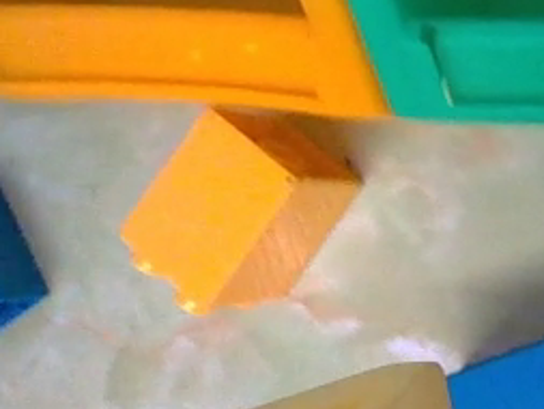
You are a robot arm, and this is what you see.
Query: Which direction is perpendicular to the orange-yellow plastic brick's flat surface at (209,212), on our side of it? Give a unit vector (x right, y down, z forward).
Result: [-0.56, -0.02, -0.83]
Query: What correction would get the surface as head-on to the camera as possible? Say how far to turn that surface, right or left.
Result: turn it right by 38 degrees
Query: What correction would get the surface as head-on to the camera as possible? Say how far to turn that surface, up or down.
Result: turn it down by 1 degree
